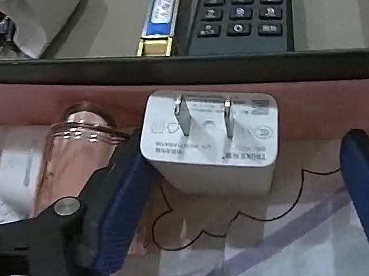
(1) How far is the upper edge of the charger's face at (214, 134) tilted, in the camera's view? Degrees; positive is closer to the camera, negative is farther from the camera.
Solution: -18
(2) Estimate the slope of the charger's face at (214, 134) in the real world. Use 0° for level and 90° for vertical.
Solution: 6 deg.
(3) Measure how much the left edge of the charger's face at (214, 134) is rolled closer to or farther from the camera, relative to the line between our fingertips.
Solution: 2 deg farther from the camera.
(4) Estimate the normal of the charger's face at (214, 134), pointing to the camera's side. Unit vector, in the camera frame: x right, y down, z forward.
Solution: x=-0.20, y=-0.30, z=-0.94
